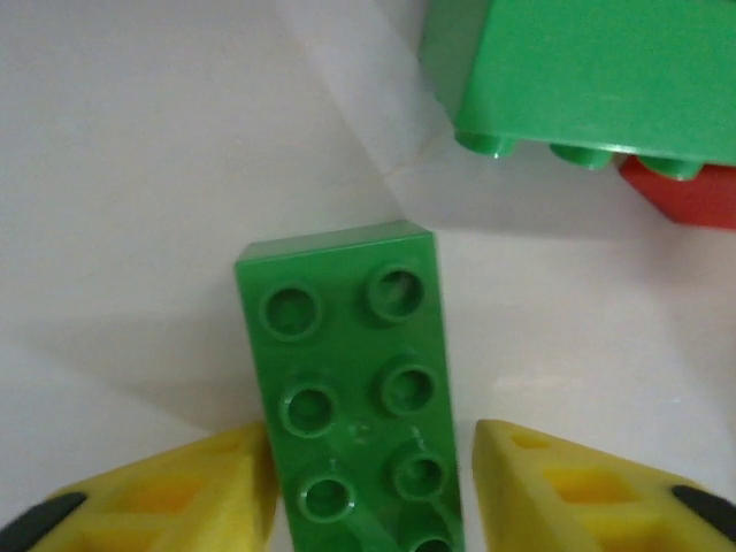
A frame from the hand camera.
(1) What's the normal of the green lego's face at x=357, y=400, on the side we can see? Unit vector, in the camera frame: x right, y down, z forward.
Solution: [0.11, 0.23, -0.97]
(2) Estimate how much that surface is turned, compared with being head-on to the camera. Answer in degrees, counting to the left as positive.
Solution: -5
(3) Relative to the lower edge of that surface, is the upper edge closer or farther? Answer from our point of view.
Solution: Closer.
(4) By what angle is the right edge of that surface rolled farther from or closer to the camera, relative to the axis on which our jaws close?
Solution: Farther from the camera by 7 degrees.
